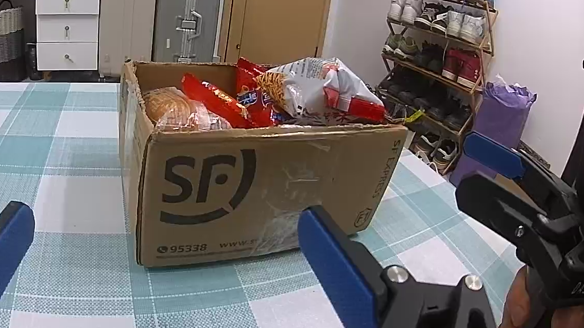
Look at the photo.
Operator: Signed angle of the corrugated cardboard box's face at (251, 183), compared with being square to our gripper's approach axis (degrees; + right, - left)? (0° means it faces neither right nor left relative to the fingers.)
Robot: 7
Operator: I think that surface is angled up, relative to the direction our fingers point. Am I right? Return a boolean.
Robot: false
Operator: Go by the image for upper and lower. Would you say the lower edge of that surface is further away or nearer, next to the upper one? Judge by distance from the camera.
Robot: further away
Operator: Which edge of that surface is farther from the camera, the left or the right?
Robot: the right edge
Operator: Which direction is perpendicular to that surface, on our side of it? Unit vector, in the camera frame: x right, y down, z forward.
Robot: [0.45, 0.54, -0.71]
